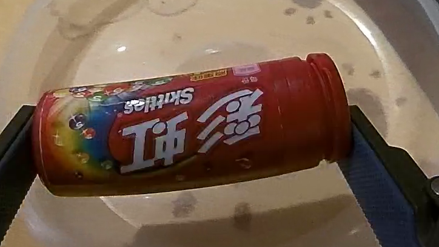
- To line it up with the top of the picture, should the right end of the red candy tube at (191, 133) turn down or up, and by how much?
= turn it 8 degrees down
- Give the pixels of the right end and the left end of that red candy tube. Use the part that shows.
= (347, 103) and (32, 146)
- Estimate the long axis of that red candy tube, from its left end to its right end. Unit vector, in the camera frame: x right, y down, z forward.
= [0.99, -0.15, 0.06]
